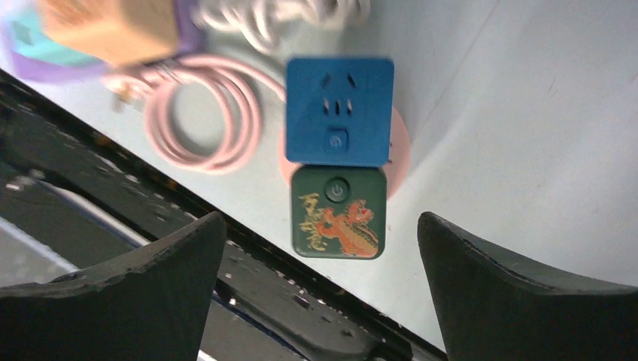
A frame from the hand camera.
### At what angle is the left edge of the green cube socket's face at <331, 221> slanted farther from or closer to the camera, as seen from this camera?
5 deg farther

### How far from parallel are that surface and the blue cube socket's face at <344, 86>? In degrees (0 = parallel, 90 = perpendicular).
1 deg

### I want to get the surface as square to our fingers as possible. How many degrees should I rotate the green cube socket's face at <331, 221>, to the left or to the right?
Turn it 8 deg right

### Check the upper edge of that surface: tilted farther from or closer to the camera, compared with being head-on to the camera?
Closer

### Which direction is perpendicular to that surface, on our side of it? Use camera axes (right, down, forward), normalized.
x=-0.12, y=0.16, z=-0.98

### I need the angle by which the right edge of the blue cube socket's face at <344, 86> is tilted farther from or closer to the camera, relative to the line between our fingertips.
6 deg closer

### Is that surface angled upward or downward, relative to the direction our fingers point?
Up

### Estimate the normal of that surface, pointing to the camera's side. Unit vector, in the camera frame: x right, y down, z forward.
x=-0.11, y=0.17, z=-0.98

